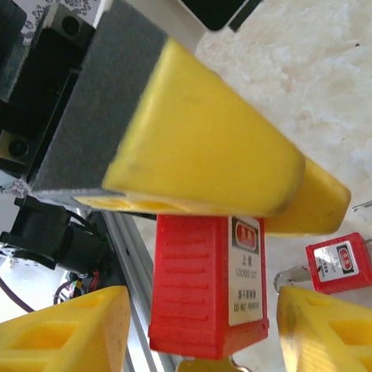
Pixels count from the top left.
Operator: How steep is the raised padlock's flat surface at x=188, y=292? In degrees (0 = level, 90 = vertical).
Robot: 18°
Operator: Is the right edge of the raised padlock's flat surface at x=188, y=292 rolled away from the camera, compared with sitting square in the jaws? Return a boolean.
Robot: false
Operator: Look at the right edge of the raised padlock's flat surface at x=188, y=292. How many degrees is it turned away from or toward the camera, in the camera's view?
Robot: toward by 30°
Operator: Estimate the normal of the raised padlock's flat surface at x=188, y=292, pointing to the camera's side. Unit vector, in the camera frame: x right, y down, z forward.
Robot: [-0.50, -0.26, -0.82]
